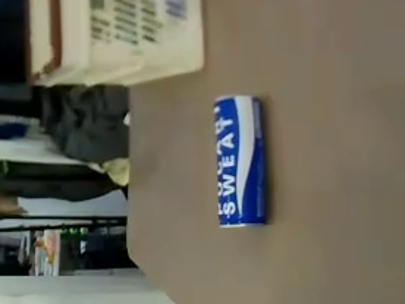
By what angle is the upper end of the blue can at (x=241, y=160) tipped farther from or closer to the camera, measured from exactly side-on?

Farther by 5°

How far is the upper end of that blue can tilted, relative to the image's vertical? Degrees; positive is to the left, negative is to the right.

3

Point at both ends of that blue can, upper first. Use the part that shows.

(x=236, y=96) and (x=242, y=224)

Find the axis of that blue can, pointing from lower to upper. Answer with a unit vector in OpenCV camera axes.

(-0.05, -0.99, 0.10)

